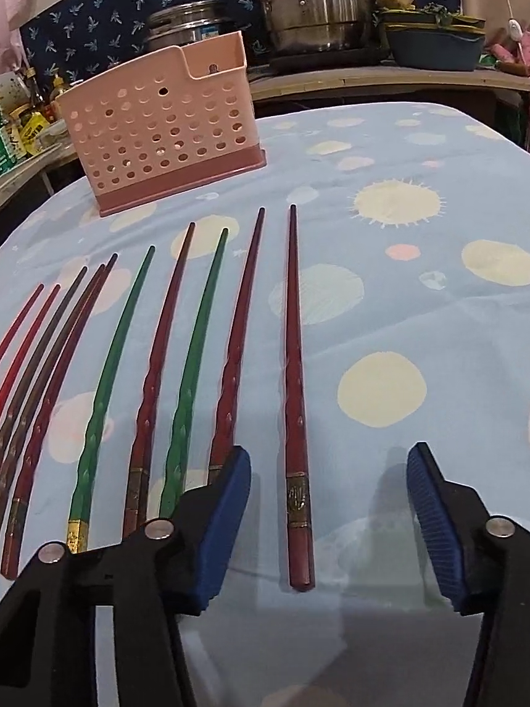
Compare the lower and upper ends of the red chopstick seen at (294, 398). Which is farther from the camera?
The upper end.
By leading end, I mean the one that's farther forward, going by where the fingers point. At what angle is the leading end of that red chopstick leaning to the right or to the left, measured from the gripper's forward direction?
To the left by 5 degrees.
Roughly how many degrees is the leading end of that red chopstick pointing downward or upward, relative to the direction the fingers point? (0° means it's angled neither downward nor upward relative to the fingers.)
Upward by 34 degrees.
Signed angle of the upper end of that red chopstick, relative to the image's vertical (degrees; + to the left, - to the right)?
1
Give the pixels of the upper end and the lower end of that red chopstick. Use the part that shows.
(293, 205) and (302, 591)
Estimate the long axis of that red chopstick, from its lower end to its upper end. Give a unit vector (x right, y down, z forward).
x=0.04, y=-0.74, z=0.67
